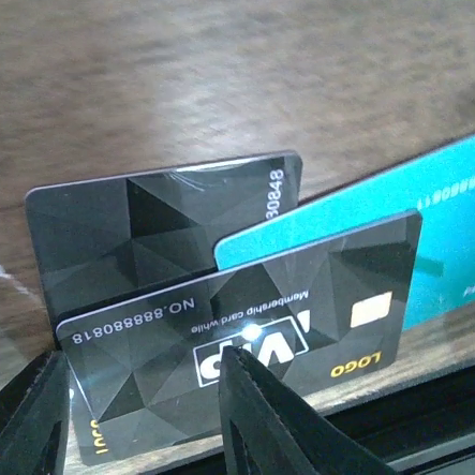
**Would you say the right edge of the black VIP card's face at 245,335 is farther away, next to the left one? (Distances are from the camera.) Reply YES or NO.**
YES

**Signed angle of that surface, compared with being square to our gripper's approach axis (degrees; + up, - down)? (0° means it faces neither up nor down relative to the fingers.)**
-4

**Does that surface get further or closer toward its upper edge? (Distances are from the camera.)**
closer

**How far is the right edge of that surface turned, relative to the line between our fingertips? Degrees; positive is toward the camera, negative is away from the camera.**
-12

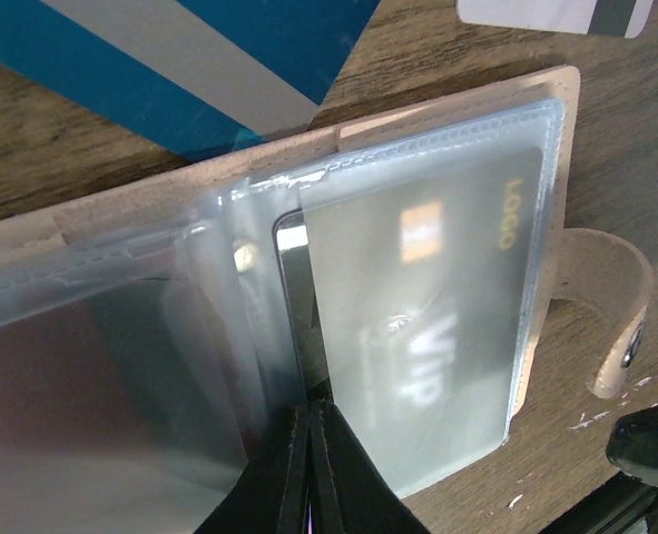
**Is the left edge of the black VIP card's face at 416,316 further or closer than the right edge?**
closer

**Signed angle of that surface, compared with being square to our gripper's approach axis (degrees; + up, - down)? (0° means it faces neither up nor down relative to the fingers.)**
-2

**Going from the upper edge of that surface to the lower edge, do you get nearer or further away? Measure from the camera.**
further away

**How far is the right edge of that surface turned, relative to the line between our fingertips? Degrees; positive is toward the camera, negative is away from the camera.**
-25

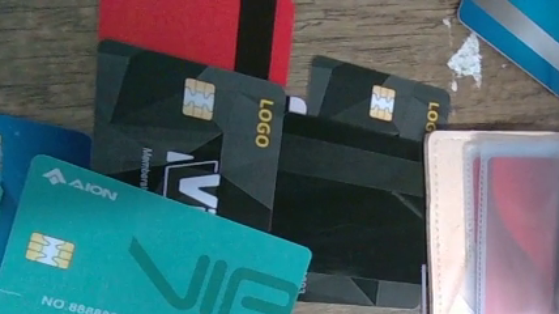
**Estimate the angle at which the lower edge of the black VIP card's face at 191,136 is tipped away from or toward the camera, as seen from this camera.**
5 degrees toward the camera

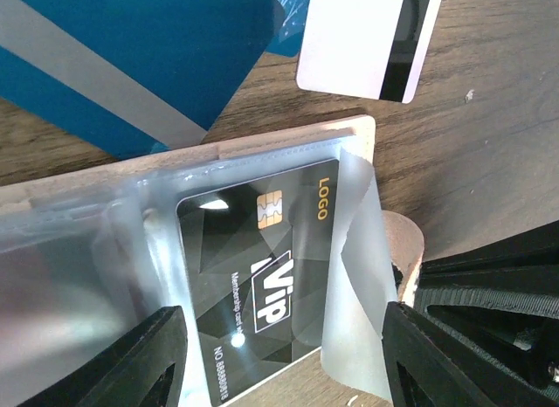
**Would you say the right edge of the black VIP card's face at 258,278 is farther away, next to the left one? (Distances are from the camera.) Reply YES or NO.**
YES

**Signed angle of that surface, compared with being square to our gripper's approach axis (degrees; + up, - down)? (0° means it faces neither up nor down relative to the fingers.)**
-2

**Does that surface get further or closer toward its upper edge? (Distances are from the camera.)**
closer

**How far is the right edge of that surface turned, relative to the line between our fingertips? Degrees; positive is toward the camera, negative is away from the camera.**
-33

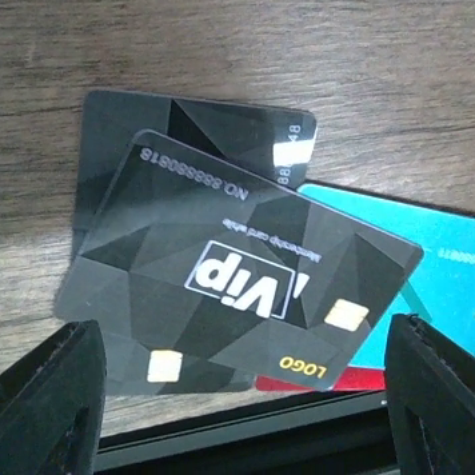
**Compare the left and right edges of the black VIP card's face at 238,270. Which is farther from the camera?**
the right edge

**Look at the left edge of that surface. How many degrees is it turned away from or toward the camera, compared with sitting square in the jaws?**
13 degrees toward the camera

